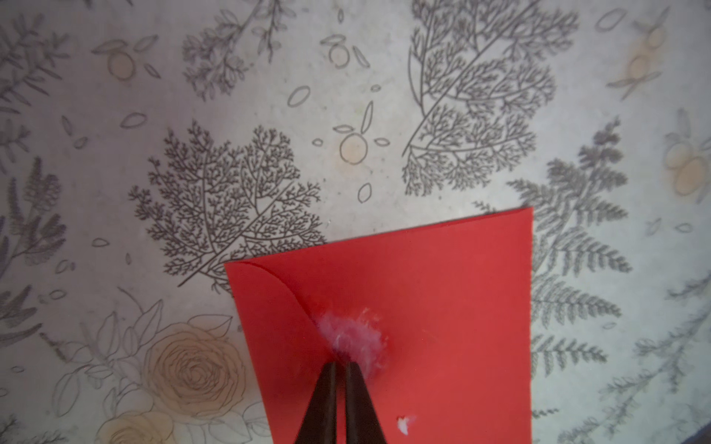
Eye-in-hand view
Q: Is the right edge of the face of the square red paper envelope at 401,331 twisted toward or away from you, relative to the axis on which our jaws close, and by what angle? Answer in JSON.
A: {"direction": "away", "degrees": 3}
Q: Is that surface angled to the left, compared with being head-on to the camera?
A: No.
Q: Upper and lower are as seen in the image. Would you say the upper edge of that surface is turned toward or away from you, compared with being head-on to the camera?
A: Toward.
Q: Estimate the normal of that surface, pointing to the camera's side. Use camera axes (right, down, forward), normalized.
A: [0.09, 0.19, -0.98]
